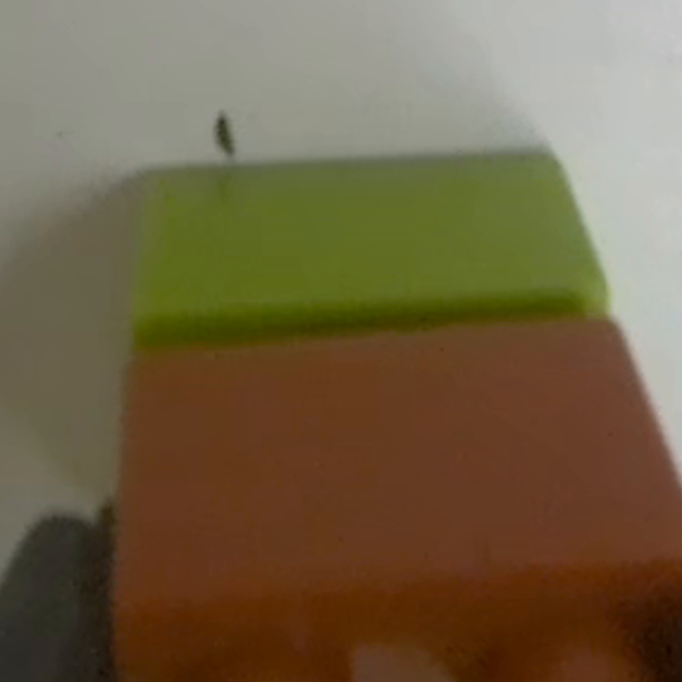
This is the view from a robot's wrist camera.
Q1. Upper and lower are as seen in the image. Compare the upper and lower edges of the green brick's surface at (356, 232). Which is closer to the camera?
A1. Lower

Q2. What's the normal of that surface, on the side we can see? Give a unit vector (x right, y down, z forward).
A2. (-0.02, -0.84, -0.53)

